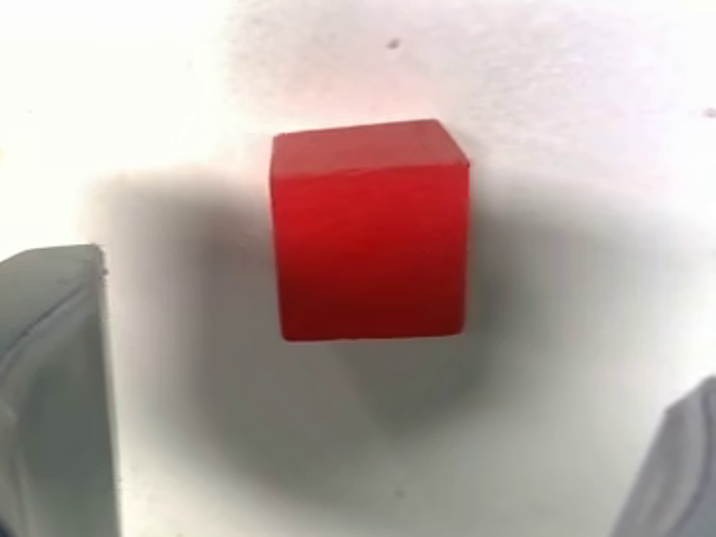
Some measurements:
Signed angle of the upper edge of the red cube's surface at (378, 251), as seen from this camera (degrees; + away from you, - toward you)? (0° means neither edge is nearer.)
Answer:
-22
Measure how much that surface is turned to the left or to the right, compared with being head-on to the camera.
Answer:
7 degrees right
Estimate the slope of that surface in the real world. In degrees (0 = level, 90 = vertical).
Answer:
1 degree
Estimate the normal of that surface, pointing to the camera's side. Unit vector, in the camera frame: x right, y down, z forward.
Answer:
[0.08, 0.39, -0.92]
